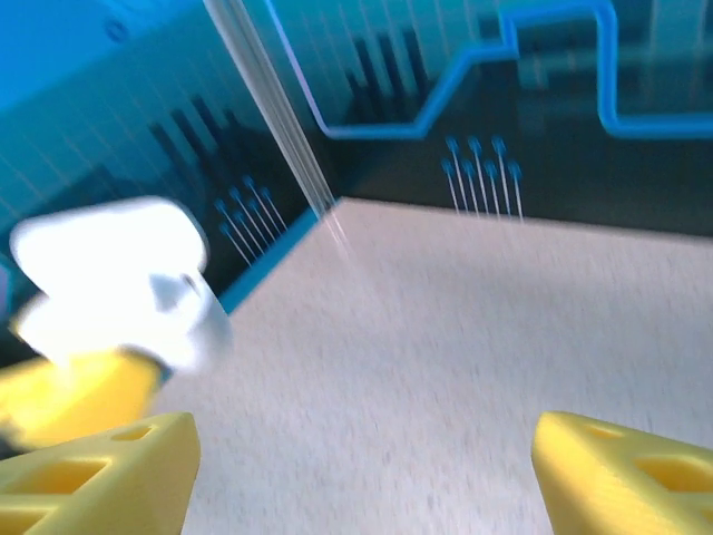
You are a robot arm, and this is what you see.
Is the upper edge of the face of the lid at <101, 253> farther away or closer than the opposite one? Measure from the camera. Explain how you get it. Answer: Normal (right, down, forward): (-0.09, 0.31, -0.95)
Result: closer
